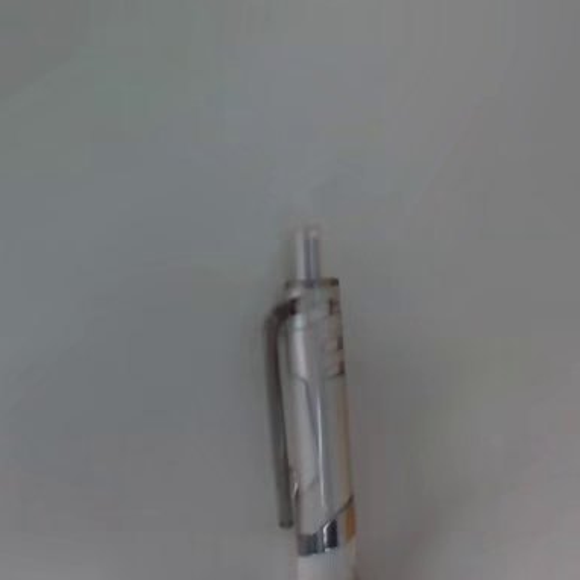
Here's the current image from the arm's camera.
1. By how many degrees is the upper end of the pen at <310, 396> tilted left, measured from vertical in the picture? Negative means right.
2
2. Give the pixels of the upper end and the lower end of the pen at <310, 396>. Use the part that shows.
<304, 227> and <317, 579>
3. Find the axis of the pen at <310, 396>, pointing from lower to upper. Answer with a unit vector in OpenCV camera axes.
[-0.02, -0.99, 0.10]
